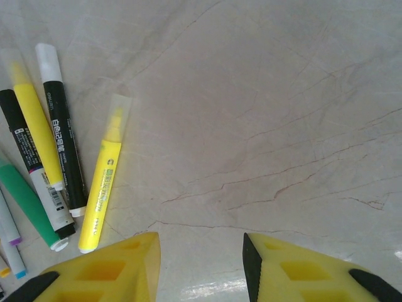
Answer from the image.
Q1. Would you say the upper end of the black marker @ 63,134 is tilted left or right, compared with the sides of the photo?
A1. left

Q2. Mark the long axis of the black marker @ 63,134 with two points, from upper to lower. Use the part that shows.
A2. 45,43 and 80,216

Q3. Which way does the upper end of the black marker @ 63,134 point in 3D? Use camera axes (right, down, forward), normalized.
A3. [-0.20, -0.98, 0.00]

